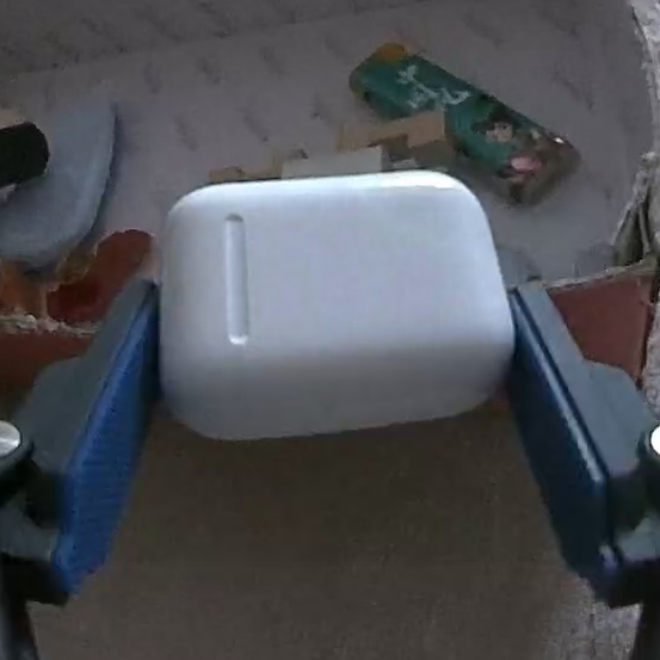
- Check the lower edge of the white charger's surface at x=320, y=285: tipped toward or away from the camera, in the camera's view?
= Toward the camera
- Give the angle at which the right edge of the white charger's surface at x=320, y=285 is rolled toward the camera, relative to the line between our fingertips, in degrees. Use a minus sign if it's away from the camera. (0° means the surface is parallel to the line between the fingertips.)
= 1
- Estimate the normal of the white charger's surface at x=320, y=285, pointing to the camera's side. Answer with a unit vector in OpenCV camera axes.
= x=-0.01, y=-0.38, z=-0.92
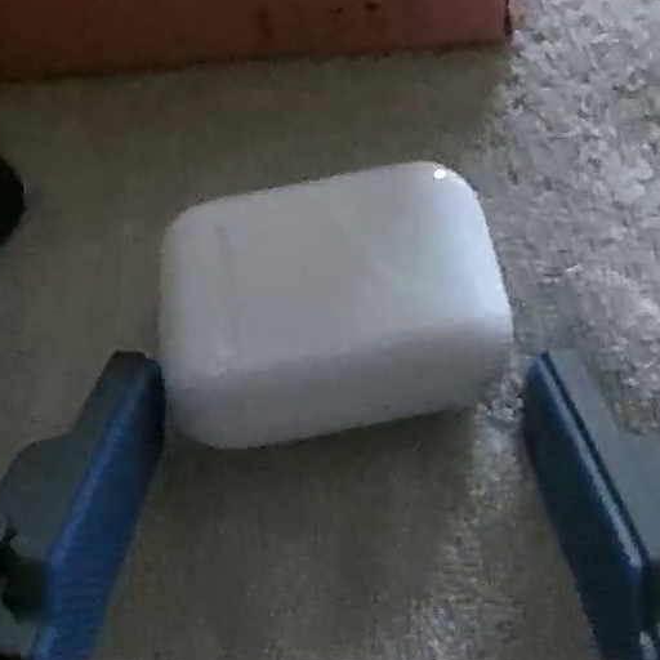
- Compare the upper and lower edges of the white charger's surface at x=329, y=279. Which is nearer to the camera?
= The lower edge
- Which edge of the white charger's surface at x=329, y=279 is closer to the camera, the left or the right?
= The right edge
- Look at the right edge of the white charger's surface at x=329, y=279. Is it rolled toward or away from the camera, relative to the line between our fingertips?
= Toward the camera
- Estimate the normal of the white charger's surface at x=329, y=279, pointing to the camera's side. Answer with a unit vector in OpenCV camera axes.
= x=-0.16, y=-0.43, z=-0.89
